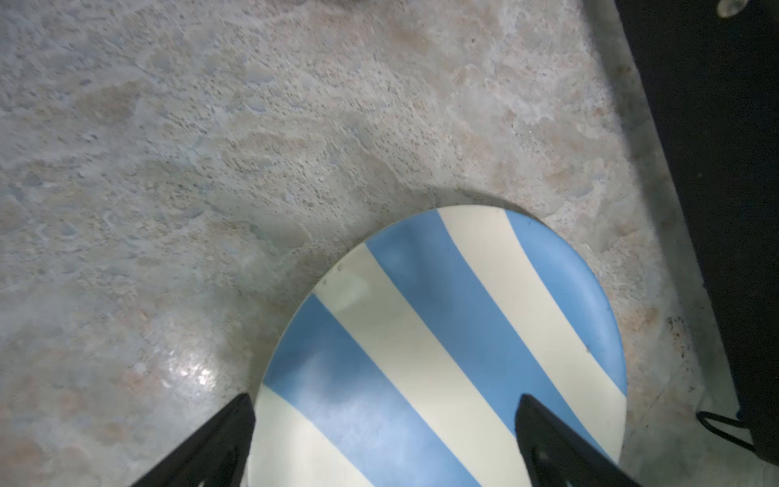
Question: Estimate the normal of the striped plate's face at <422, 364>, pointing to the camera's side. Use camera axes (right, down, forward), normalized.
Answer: x=0.28, y=0.03, z=-0.96

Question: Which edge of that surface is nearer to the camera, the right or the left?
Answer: the left edge

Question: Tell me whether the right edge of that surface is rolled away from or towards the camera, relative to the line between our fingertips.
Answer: away from the camera

